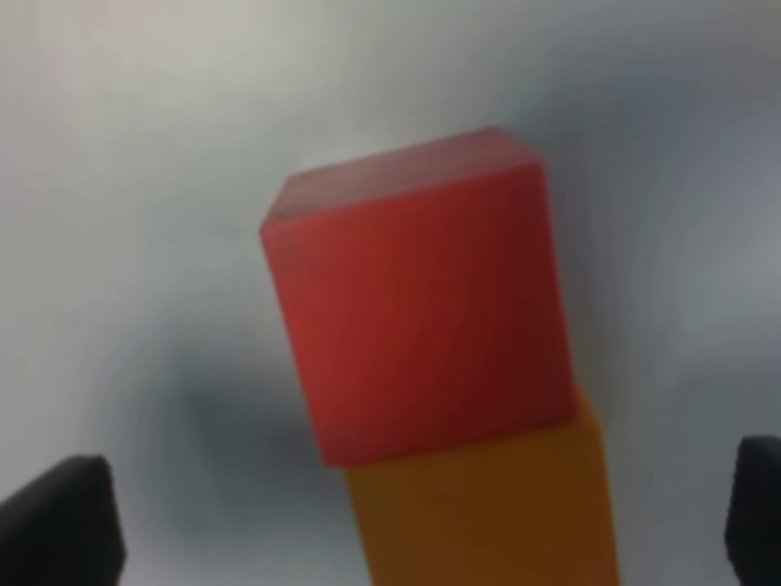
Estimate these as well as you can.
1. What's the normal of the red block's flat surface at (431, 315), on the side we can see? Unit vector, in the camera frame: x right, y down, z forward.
(0.05, 0.30, -0.95)
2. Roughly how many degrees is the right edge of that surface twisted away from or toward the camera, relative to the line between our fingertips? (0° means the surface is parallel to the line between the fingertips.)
3 degrees away from the camera
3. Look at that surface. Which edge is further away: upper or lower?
the lower edge
